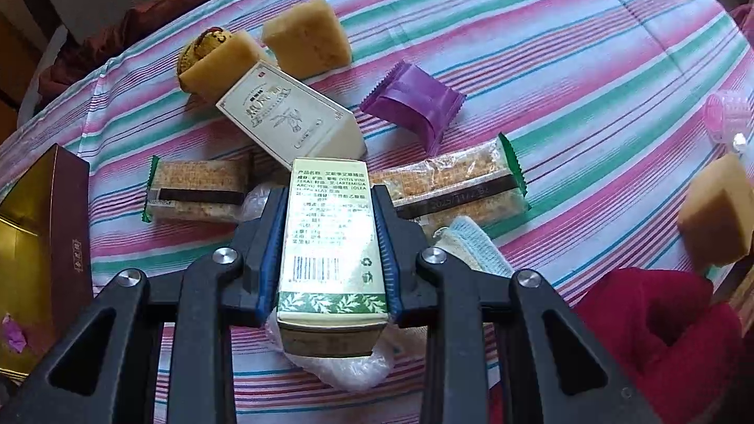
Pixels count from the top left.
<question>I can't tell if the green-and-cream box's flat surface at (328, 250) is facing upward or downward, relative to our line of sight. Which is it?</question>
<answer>Up.</answer>
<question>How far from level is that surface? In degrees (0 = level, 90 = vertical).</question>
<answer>31 degrees.</answer>
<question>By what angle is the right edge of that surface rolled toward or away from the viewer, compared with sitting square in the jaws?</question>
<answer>3 degrees away.</answer>
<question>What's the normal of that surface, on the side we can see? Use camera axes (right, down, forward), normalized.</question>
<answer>[0.16, -0.65, -0.74]</answer>
